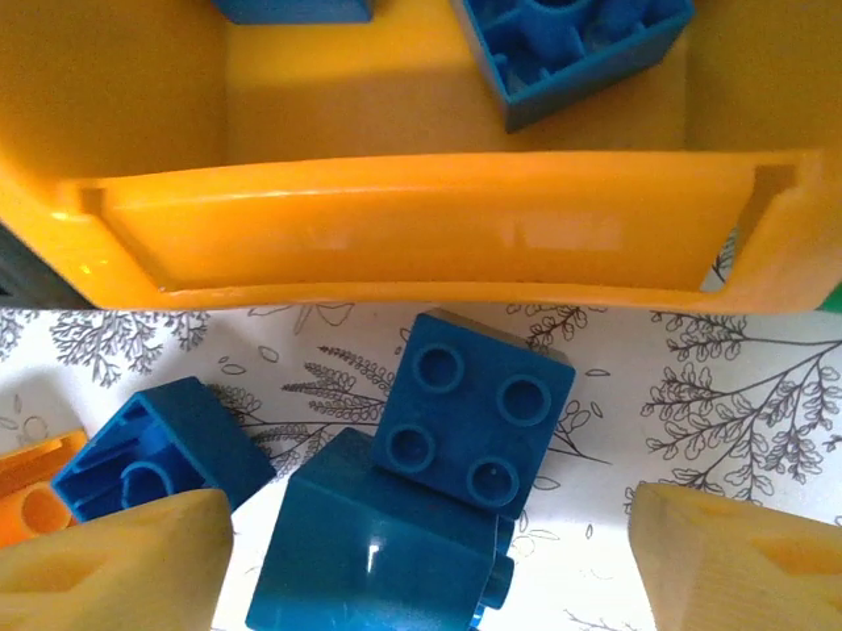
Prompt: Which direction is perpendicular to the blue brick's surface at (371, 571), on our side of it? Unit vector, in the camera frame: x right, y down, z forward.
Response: (-0.18, 0.07, -0.98)

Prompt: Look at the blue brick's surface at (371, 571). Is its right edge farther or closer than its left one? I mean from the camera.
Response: closer

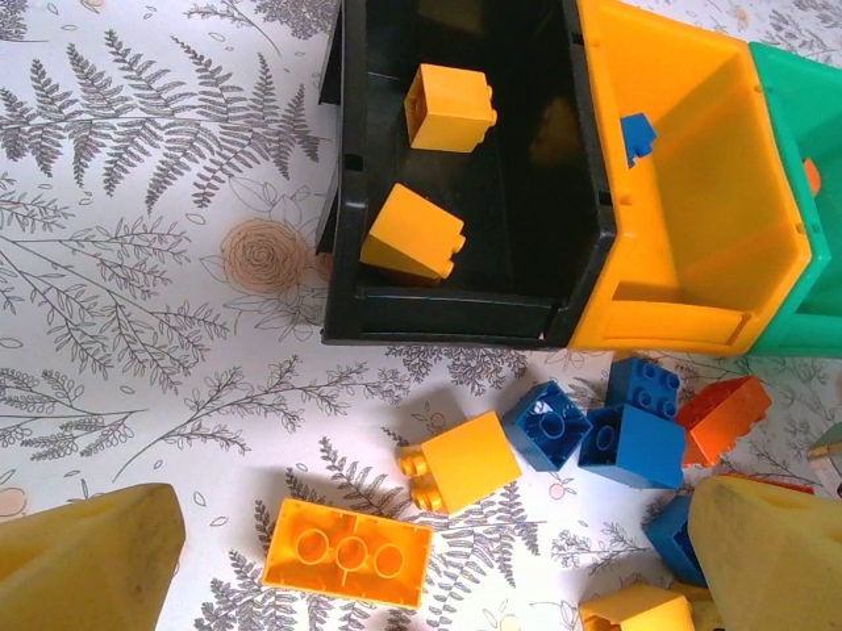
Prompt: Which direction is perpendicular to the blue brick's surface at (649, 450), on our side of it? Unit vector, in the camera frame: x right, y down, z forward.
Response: (0.31, -0.27, -0.91)

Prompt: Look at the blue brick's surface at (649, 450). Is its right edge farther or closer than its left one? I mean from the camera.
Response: farther

